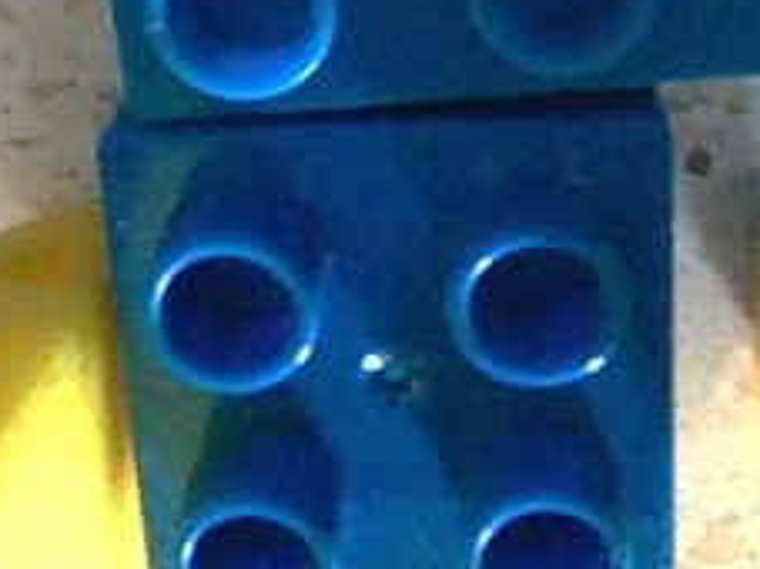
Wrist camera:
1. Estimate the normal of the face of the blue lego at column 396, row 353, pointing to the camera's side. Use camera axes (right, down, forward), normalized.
(-0.04, 0.52, -0.85)
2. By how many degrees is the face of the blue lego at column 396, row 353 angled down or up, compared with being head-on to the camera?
Down by 34°
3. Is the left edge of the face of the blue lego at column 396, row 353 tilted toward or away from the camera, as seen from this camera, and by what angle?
Away by 2°
